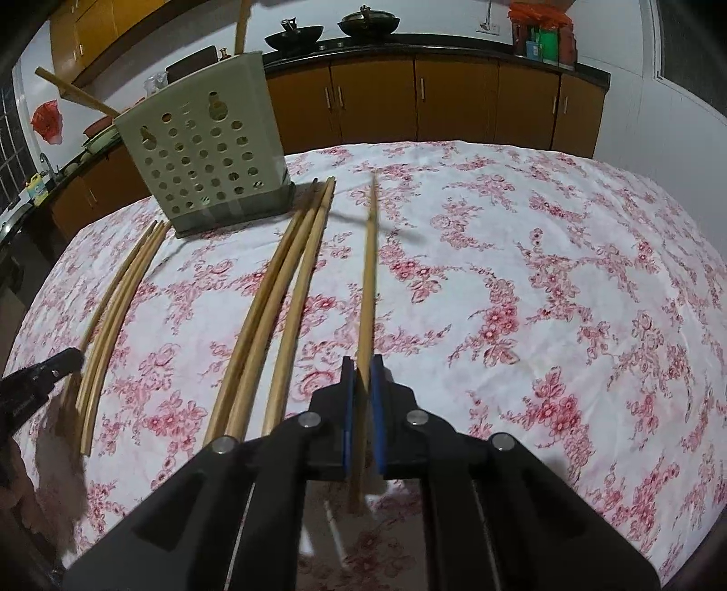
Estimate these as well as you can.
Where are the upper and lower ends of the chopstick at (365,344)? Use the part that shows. (374,172) and (355,512)
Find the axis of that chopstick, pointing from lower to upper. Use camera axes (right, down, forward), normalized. x=0.05, y=-0.75, z=0.65
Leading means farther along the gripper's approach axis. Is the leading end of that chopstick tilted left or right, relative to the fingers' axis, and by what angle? right by 4 deg
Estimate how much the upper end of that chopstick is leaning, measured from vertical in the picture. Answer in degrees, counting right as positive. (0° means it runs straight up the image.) 3
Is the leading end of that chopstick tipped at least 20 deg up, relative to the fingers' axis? yes
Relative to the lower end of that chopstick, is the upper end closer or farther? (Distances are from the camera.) farther
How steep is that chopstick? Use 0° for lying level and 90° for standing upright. 2 deg
